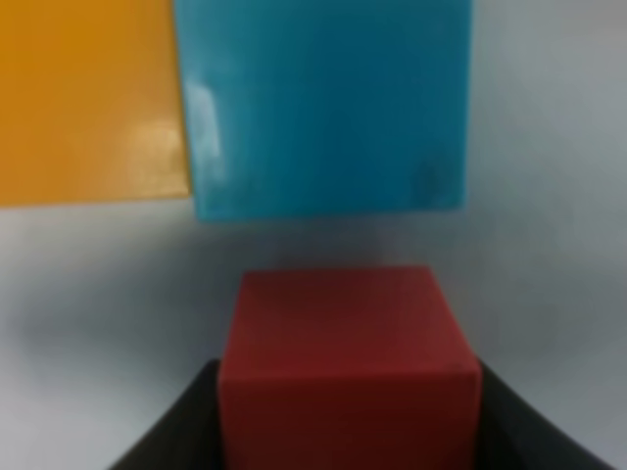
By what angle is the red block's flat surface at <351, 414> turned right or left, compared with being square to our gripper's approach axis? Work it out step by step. Normal (right, down, forward): [0.04, 0.33, -0.94]
Fingers: [-0.03, -0.38, 0.92]
Result: 0°
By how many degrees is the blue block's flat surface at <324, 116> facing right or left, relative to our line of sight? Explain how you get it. Normal (right, down, forward): [0.04, 0.23, -0.97]
Result: 4° right
